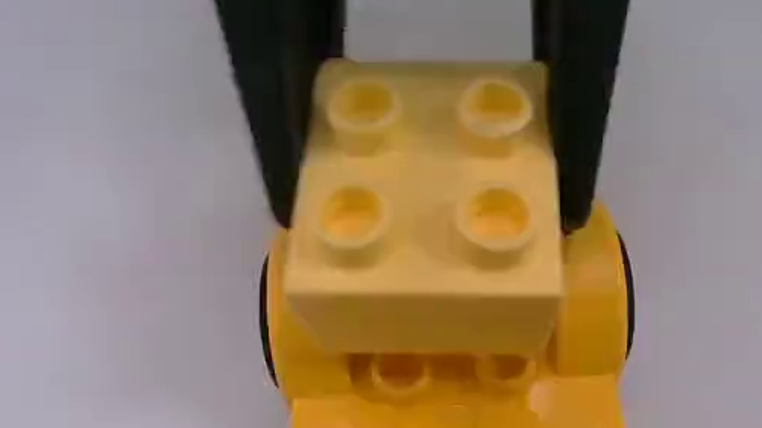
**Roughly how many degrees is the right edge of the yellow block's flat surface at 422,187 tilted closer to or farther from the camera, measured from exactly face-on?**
Closer by 3 deg

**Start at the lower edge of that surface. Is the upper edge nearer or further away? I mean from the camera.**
Further away

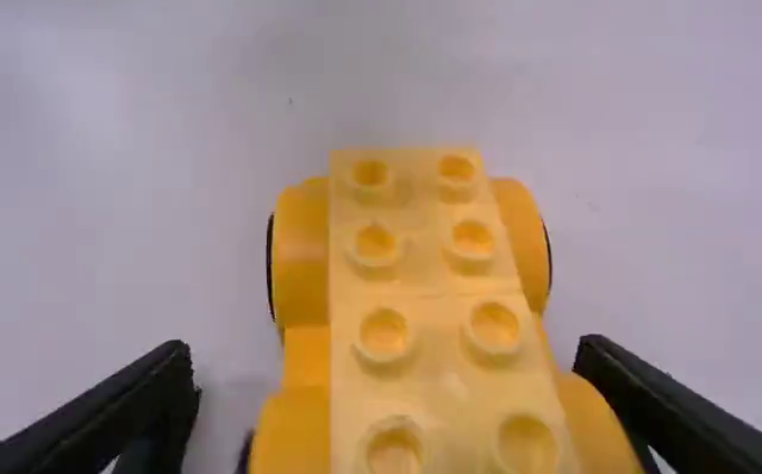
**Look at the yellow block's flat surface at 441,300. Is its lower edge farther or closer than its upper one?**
Closer

